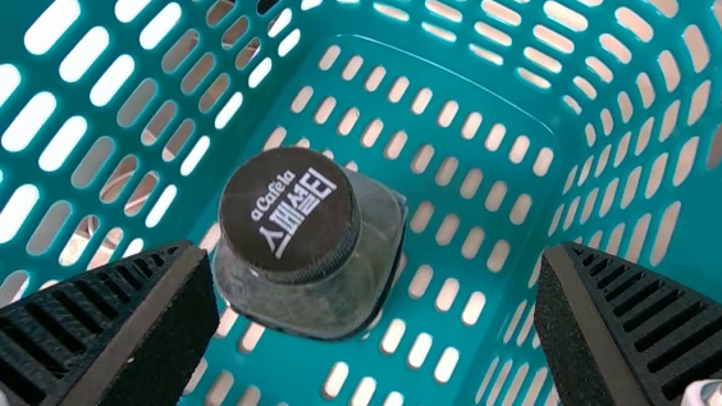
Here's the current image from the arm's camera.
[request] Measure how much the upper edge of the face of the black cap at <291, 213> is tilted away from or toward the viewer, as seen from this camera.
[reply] Away by 16 degrees
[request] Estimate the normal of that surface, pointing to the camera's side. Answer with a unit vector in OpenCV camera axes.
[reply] (-0.03, -0.29, -0.96)
